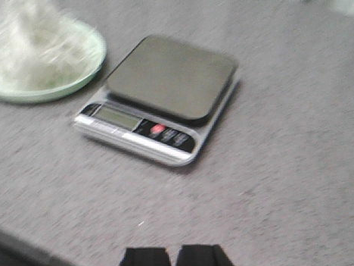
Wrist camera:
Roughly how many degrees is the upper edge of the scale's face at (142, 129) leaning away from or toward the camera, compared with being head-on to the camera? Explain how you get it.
Normal (right, down, forward): [0.04, -0.66, -0.75]
Result: 42° away
